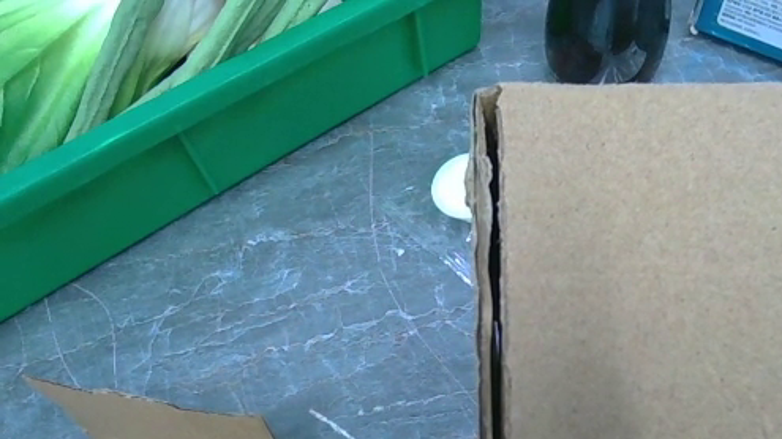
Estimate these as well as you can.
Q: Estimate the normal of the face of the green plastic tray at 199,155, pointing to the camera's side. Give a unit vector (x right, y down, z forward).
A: [0.59, 0.66, -0.47]
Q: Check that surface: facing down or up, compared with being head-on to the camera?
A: down
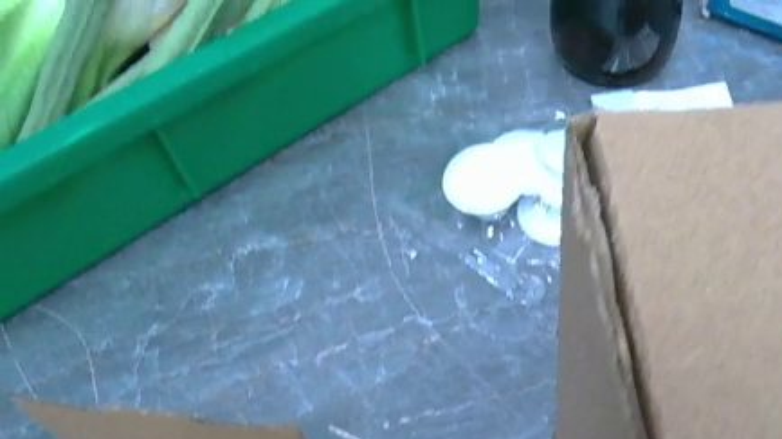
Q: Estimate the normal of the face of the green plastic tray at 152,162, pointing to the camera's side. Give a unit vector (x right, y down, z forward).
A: [0.64, 0.62, -0.46]
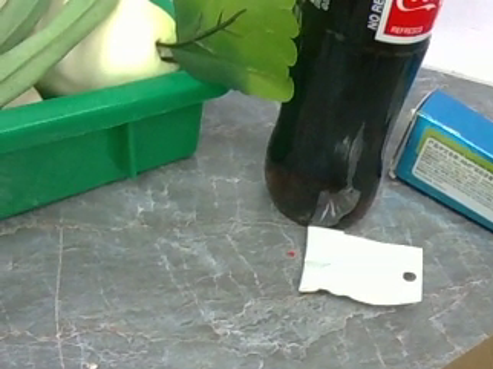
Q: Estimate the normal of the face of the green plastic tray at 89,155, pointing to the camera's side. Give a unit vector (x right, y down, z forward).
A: [0.59, 0.71, -0.39]
